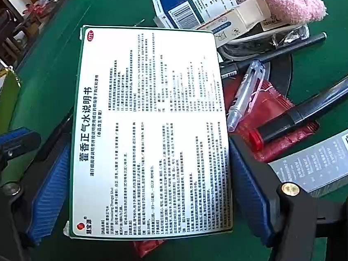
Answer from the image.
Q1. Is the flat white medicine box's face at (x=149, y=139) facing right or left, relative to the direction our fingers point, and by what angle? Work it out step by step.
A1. Normal (right, down, forward): [0.19, -0.20, -0.96]
Fingers: [-0.09, -0.46, 0.88]
Result: 7° right

